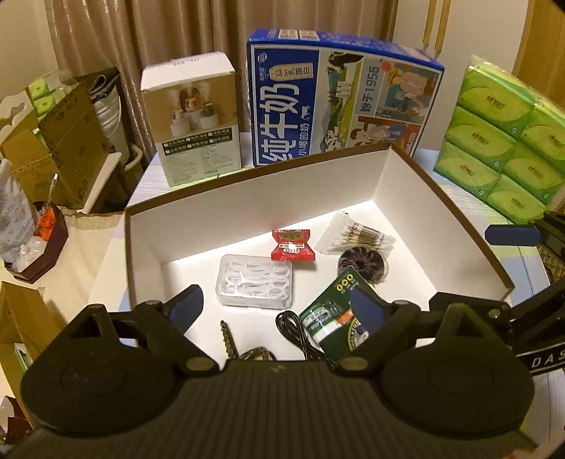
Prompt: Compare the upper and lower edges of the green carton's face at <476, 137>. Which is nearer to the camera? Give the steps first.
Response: Normal (right, down, forward): x=-0.63, y=0.67, z=-0.40
Result: the upper edge

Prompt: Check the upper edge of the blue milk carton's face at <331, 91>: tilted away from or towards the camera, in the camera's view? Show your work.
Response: Normal (right, down, forward): x=-0.03, y=0.81, z=-0.59
Result: towards the camera

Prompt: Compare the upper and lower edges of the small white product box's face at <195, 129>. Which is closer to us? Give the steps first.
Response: Normal (right, down, forward): x=0.35, y=0.76, z=-0.55
Result: the upper edge

